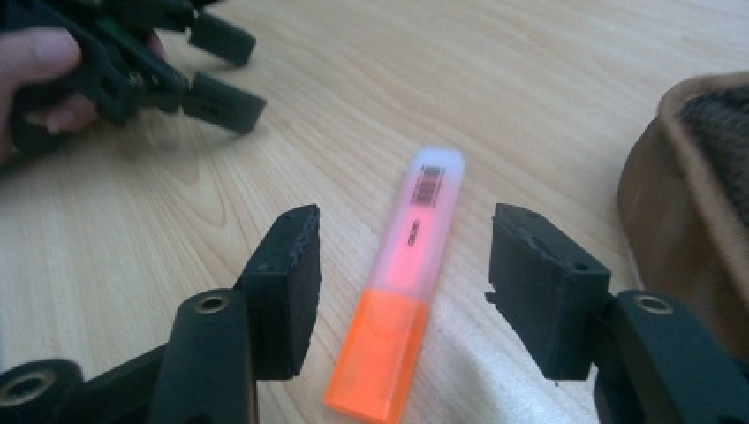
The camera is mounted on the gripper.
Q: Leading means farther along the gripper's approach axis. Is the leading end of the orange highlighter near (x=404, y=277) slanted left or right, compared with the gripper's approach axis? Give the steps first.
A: Ends: upper (x=442, y=146); lower (x=362, y=420)
Axis, lower to upper (right, down, forward): x=0.30, y=-0.80, z=0.53
Fingers: x=-0.01, y=-0.31, z=0.95
Result: right
